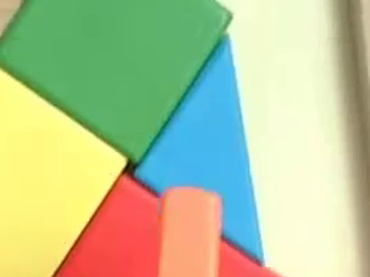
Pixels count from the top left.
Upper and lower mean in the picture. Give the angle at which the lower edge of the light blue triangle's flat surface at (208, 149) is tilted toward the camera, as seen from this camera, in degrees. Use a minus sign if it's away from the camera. -2
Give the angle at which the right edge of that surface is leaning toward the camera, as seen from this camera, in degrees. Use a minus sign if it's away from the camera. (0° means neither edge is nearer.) -5
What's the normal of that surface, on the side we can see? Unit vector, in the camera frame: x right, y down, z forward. x=0.05, y=0.02, z=-1.00
